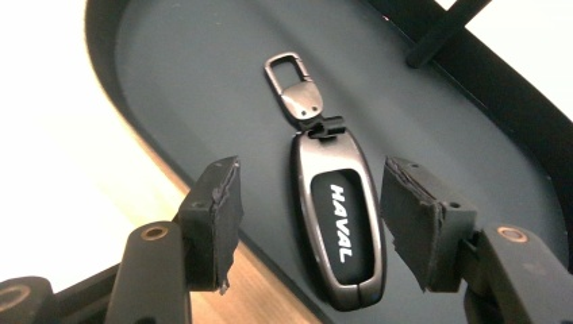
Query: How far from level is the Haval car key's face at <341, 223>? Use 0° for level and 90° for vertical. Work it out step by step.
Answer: Normal (right, down, forward): (0.01, -0.22, -0.97)
Up: (0.09, -0.20, -0.98)
Result: 5°
